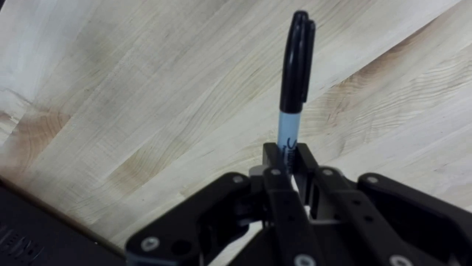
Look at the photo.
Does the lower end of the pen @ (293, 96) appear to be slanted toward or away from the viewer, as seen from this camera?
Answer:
away
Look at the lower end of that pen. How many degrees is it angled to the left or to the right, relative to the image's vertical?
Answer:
7 deg left
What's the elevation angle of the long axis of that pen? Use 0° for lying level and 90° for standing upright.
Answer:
8 deg
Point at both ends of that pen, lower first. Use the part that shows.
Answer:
(282, 175) and (304, 11)
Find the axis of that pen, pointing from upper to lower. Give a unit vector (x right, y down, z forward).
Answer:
[-0.03, 0.90, 0.43]
